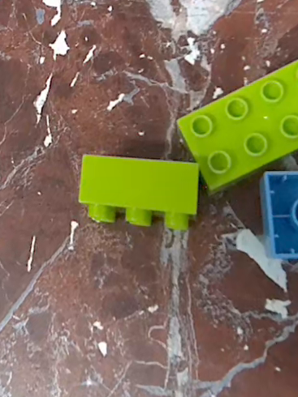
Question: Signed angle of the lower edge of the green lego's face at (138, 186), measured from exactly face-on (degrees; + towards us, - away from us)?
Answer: 8

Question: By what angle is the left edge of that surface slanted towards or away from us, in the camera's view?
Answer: 5° away.

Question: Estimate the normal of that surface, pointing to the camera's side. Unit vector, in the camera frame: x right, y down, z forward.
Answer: x=-0.07, y=-0.13, z=-0.99

